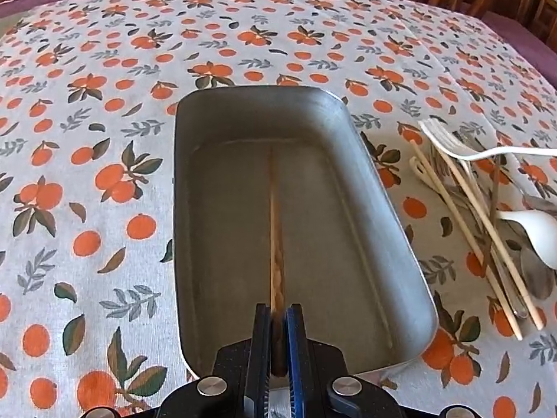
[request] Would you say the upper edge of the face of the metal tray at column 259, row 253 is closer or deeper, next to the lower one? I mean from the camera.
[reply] Deeper
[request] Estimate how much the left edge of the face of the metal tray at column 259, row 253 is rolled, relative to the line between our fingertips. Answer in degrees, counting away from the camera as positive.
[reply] -6
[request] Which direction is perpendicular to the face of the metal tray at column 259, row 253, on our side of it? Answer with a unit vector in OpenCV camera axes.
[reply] x=0.11, y=-0.61, z=-0.78
